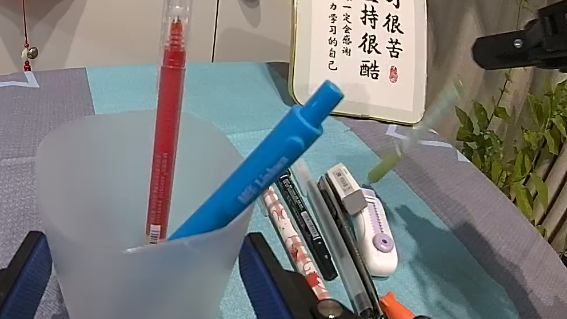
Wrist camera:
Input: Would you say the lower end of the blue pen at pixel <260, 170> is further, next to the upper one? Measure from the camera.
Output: Yes
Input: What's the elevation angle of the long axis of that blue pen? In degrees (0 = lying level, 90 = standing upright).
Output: 63 degrees
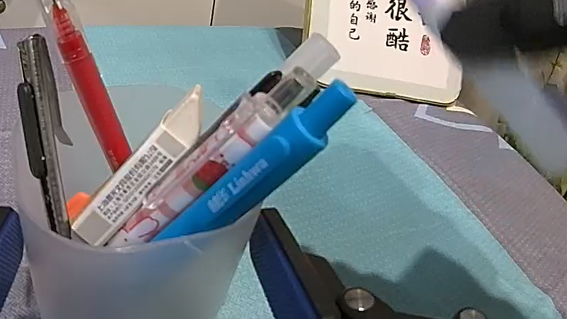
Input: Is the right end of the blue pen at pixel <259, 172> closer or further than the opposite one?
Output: Closer
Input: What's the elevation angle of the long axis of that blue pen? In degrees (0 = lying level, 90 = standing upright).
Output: 54 degrees
